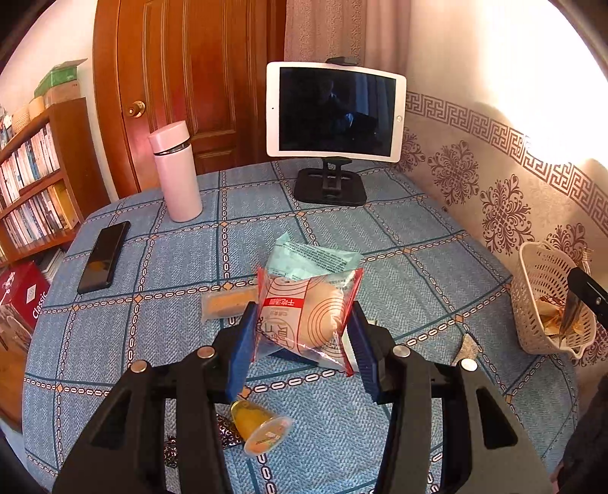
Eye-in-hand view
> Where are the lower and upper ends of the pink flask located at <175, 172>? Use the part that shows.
<187, 220> and <167, 124>
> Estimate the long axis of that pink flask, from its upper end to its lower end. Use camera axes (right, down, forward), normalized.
x=-0.06, y=0.74, z=0.67
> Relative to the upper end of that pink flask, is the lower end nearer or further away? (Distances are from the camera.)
Further away.
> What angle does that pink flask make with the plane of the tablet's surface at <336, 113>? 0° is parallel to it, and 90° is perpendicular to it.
10°.
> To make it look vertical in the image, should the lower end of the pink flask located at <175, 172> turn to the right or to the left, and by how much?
Turn it 12° left.
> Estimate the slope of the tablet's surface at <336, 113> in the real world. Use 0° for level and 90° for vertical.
80°.
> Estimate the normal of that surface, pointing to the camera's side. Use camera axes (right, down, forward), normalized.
x=0.05, y=0.53, z=-0.85
